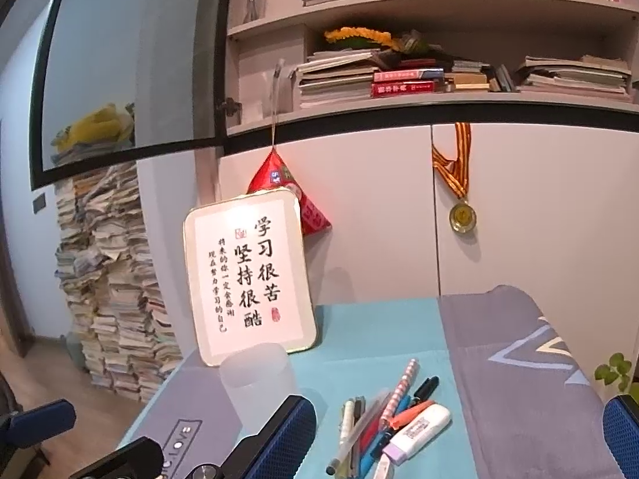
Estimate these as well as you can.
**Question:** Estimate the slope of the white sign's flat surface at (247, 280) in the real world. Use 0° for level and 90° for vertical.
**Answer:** 65 deg.

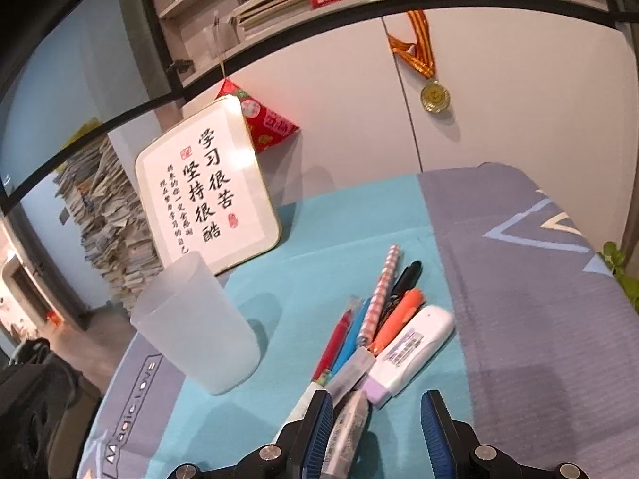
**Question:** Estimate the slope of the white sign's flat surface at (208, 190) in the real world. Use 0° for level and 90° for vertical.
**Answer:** 65 deg.

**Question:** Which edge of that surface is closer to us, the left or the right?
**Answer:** Right.

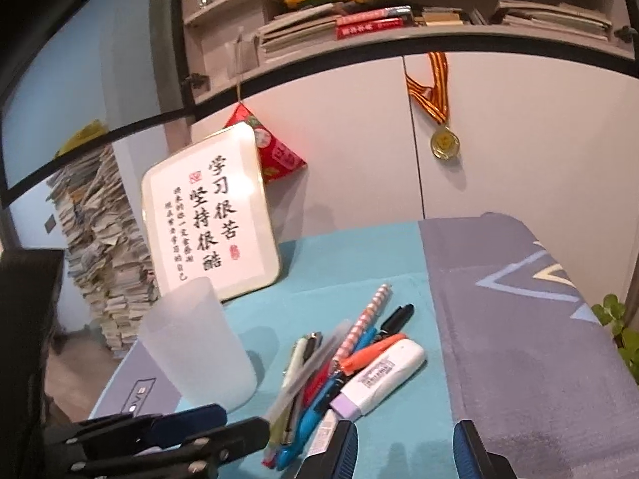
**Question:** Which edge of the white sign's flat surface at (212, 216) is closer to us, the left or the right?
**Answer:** Right.

